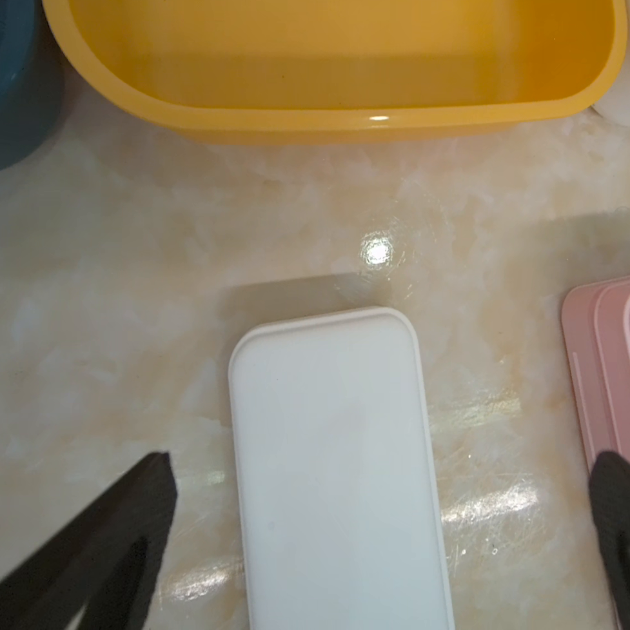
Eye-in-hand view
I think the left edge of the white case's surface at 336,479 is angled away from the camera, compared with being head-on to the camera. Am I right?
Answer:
no
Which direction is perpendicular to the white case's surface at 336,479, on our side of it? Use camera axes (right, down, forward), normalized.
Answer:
x=0.10, y=0.03, z=-0.99
